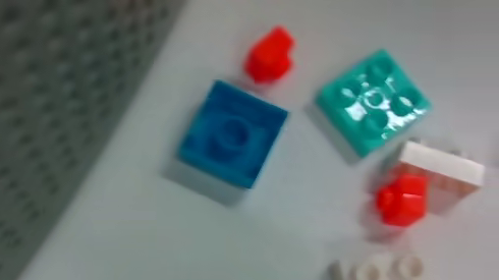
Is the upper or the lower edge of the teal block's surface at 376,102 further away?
upper

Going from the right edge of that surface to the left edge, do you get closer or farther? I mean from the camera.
closer

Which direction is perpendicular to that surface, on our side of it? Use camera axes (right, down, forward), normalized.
x=0.13, y=-0.34, z=-0.93

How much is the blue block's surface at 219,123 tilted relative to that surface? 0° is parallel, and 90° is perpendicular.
3°

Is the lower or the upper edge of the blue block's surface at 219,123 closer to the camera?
lower

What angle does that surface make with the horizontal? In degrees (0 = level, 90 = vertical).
1°

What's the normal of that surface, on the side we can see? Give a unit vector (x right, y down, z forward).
x=0.12, y=-0.39, z=-0.91

